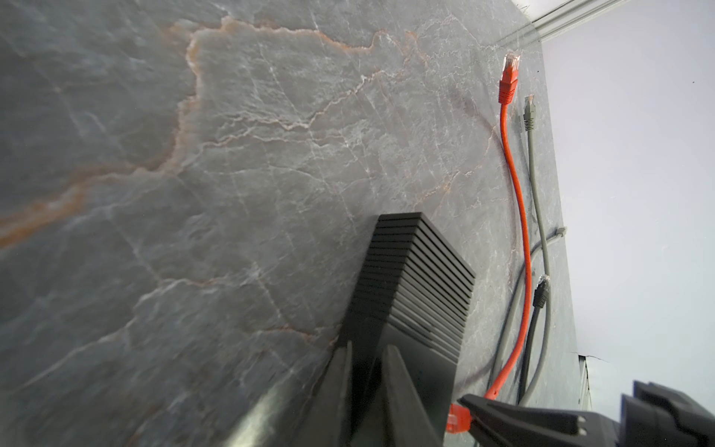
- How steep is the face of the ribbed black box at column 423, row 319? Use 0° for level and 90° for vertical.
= 2°
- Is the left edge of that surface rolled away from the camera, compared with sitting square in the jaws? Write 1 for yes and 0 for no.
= 0
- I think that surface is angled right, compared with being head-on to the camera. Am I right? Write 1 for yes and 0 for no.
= 1
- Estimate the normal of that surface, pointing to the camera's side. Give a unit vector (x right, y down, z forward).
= (0.66, -0.08, -0.75)
